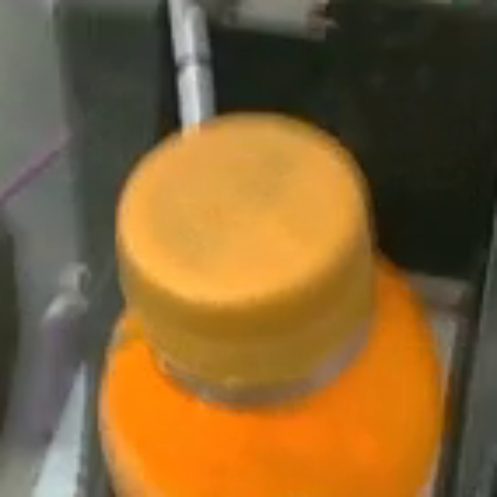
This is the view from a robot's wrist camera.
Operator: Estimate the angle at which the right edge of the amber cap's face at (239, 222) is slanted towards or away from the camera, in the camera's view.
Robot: Towards by 11 deg.
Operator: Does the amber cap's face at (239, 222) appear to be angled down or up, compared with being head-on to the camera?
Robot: Up.
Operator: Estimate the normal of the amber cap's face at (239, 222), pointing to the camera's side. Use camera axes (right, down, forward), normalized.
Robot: [-0.14, -0.62, -0.78]
